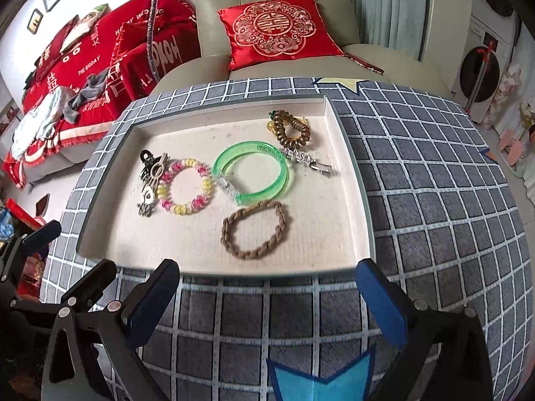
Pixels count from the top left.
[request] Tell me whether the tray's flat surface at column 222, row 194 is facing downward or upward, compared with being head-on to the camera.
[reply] up
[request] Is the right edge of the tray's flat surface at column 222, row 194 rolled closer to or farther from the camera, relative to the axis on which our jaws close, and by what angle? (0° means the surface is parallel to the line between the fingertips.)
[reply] 6° closer
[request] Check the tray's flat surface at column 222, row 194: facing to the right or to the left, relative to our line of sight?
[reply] left
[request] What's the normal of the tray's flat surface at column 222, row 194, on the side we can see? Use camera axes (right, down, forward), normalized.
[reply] (-0.10, -0.52, -0.85)
